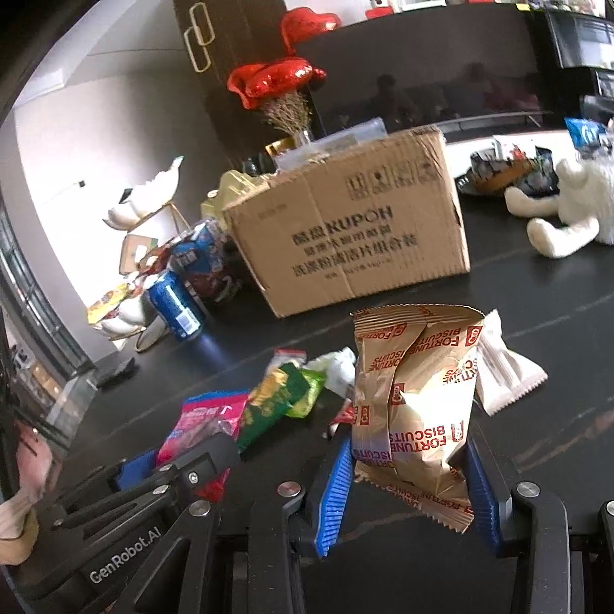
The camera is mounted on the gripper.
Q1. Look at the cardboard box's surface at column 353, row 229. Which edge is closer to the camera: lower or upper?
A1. the upper edge

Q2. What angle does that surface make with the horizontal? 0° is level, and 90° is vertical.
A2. 89°

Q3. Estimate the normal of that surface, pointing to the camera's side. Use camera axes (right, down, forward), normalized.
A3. x=-0.20, y=0.62, z=-0.76

